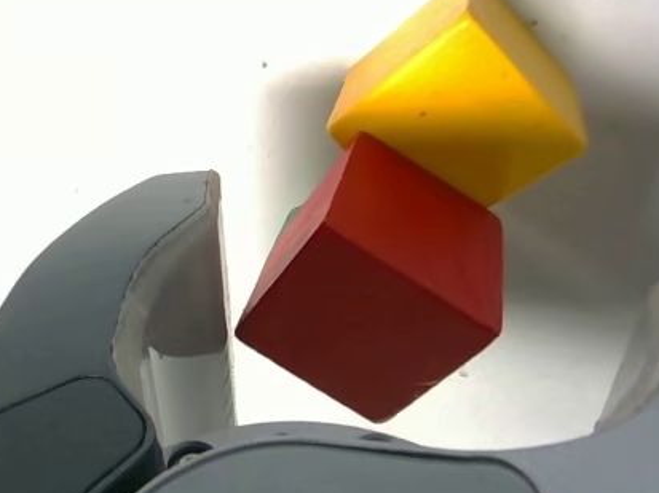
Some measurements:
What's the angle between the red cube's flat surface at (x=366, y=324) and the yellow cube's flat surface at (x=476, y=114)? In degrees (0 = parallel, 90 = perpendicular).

7°.

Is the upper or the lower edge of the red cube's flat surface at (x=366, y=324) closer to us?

The upper edge.

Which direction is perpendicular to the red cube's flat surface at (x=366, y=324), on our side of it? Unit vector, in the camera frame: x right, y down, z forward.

(-0.13, 0.54, -0.83)

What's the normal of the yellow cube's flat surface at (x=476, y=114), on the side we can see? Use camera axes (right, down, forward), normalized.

(-0.20, 0.62, -0.76)

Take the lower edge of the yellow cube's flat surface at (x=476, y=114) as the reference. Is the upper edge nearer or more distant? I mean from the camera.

Nearer.

